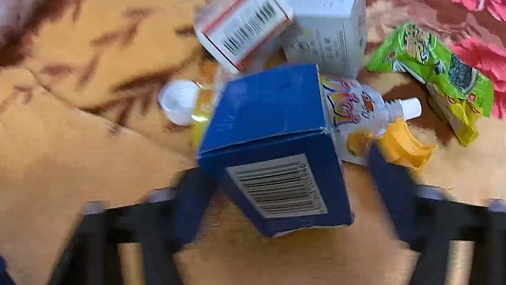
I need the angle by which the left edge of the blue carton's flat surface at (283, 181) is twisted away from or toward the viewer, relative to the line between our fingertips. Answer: Away from the viewer by 1 deg.
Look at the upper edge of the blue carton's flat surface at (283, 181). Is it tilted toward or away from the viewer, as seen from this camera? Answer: Toward the viewer.
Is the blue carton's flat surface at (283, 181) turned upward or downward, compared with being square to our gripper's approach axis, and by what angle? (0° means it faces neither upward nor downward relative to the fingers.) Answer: Downward by 12 deg.
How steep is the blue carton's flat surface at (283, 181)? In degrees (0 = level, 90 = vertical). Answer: 66 deg.
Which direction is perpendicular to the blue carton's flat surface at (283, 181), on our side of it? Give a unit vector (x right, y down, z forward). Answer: [-0.16, 0.65, -0.75]
